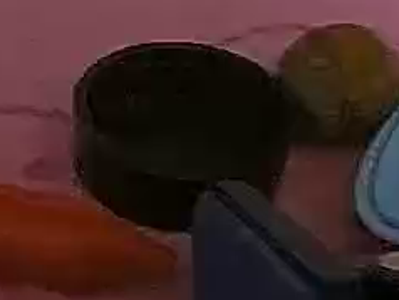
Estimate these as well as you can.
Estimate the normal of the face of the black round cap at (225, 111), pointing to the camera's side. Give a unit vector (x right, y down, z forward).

[0.10, -0.74, -0.66]

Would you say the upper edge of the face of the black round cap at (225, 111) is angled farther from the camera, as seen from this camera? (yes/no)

yes

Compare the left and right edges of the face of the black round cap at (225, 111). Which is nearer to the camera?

left

